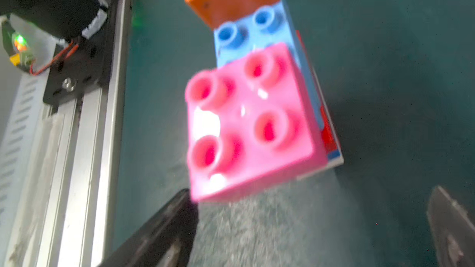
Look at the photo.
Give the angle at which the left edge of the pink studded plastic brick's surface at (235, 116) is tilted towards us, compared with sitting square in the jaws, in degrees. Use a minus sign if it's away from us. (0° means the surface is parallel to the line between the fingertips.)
-9

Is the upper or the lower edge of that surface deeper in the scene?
upper

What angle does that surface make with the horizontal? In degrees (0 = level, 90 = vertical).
6°

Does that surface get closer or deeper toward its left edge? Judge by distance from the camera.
deeper

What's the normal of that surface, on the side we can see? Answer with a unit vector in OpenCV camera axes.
[-0.39, -0.19, -0.90]

